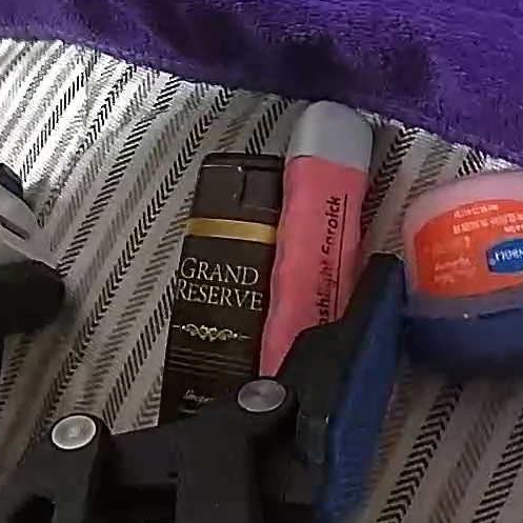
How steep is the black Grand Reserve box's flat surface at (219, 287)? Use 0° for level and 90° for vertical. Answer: 3 deg.
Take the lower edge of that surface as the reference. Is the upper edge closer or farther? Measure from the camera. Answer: Farther.
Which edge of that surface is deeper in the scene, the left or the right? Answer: Left.
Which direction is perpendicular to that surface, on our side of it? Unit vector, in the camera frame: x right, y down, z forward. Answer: (-0.39, -0.28, -0.88)
